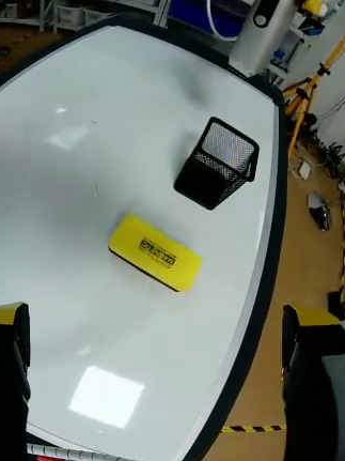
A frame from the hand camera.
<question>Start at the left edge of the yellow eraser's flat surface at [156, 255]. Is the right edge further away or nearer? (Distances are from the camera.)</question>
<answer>further away</answer>
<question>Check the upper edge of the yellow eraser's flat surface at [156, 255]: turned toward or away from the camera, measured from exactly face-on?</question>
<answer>away</answer>
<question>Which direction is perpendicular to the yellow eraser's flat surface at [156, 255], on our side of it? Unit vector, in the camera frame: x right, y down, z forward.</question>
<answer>(0.30, -0.32, -0.90)</answer>
